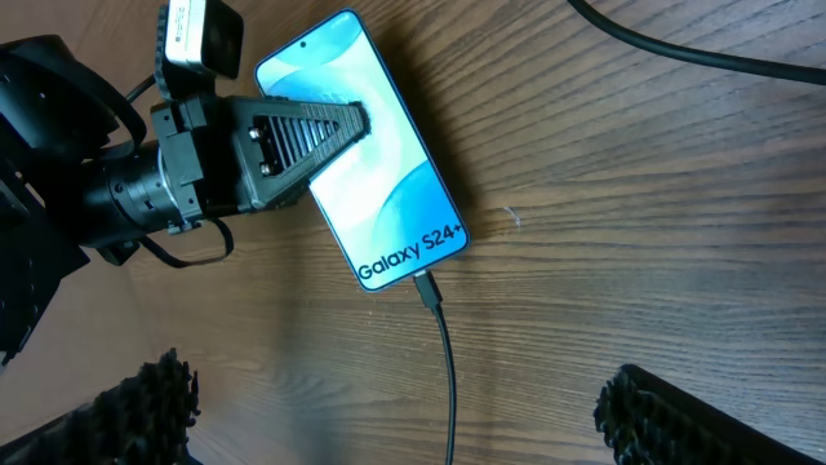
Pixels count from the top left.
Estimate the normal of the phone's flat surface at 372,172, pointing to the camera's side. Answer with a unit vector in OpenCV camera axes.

x=-0.15, y=0.13, z=-0.98

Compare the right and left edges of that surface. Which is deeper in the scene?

left

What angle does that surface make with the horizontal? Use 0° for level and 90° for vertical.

32°

